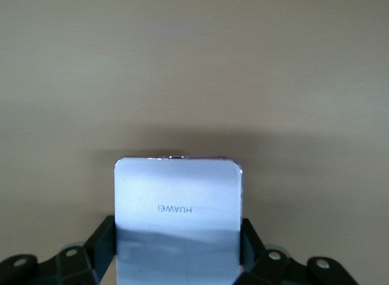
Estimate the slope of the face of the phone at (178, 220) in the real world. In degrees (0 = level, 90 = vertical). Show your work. Normal (right, down, forward): (-0.07, 0.04, -1.00)
Up: (0.08, 0.13, -0.99)
Result: 10 degrees.
